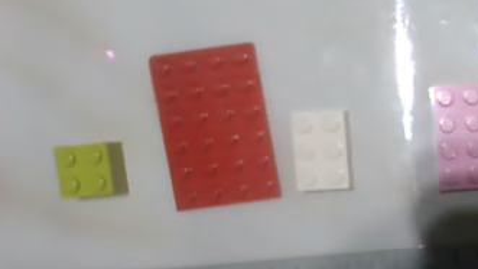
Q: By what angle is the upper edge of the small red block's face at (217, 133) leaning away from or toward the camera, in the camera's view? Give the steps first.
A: Normal (right, down, forward): (-0.31, -0.01, -0.95)
Result: 1° away
